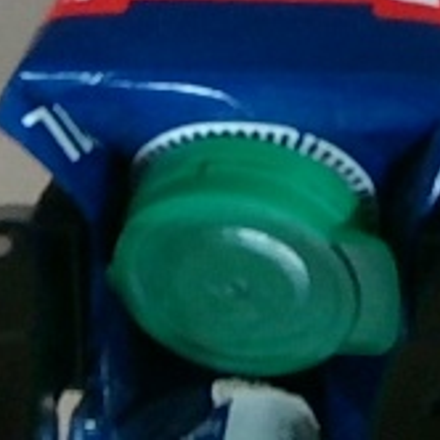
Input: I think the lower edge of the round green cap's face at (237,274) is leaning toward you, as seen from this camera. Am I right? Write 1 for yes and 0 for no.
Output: 0
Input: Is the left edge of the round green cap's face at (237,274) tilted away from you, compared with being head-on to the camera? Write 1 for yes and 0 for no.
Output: 1
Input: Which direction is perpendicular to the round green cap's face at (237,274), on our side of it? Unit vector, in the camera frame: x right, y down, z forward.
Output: [-0.21, 0.67, -0.72]
